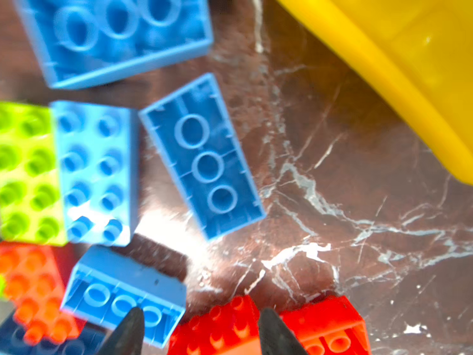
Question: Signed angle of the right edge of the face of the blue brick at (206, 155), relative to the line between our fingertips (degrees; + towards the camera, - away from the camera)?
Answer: 0

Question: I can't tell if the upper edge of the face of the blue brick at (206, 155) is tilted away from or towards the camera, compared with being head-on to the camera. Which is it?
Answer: towards the camera

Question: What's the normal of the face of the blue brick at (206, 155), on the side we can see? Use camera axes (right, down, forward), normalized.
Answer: (0.15, 0.30, -0.94)

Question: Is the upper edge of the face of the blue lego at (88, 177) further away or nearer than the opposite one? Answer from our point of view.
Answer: nearer

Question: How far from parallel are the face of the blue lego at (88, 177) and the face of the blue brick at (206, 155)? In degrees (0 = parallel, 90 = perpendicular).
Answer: 1 degree

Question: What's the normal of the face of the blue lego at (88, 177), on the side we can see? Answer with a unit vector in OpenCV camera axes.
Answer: (0.17, 0.30, -0.94)

